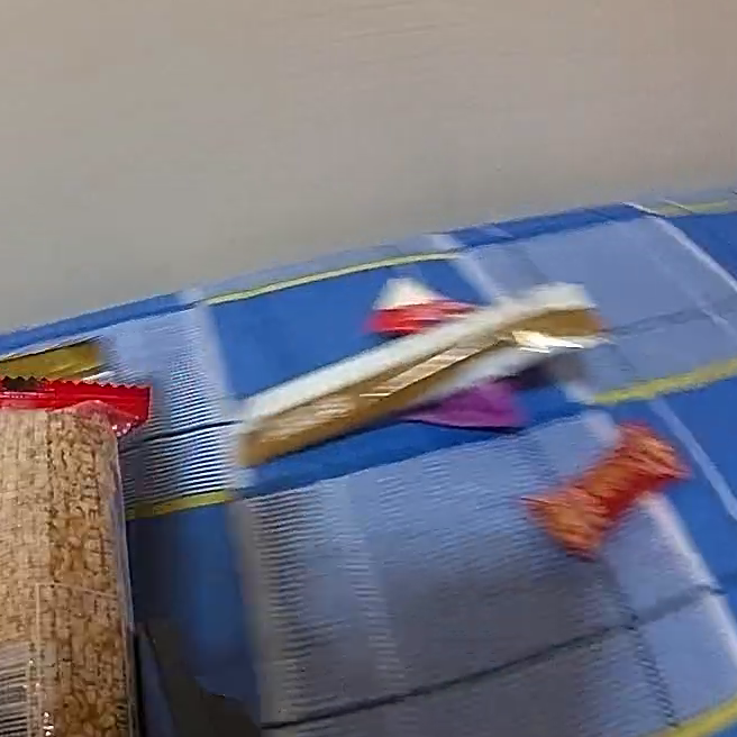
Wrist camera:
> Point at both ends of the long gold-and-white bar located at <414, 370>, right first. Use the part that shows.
<592, 300> and <232, 438>
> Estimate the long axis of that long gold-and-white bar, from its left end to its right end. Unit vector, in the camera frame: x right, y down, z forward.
x=0.93, y=-0.35, z=-0.08
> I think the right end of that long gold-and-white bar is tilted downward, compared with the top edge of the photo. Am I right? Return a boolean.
False
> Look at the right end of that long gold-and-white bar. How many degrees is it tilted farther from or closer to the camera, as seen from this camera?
1° closer
